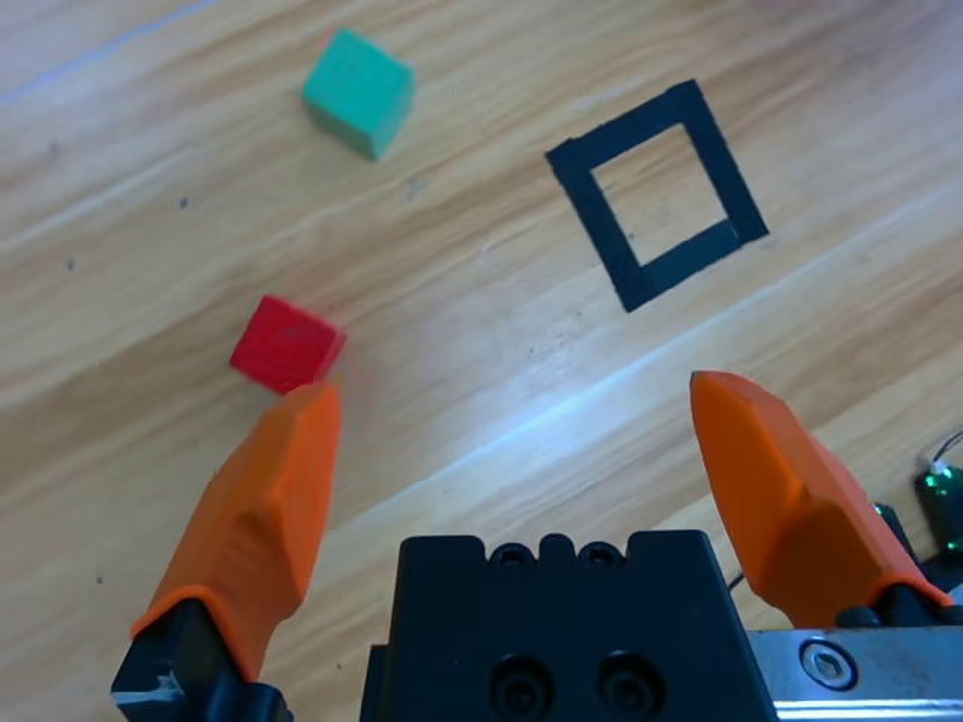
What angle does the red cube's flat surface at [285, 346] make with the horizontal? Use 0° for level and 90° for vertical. 3 degrees
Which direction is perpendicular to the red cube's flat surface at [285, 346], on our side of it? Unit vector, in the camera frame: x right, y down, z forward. x=0.10, y=-0.03, z=-0.99
